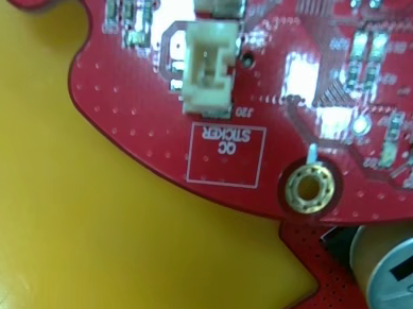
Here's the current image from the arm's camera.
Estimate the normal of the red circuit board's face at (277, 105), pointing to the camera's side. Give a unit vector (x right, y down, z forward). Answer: (-0.05, 0.04, -1.00)
